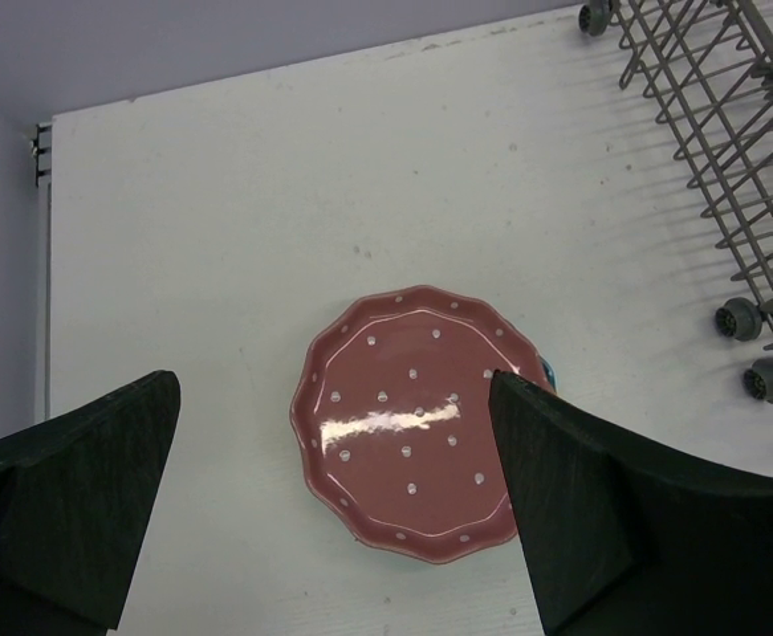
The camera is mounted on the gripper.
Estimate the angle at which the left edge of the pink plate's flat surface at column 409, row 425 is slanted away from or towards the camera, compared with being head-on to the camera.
12 degrees towards
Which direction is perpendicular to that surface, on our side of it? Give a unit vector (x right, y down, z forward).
x=0.16, y=-0.33, z=-0.93
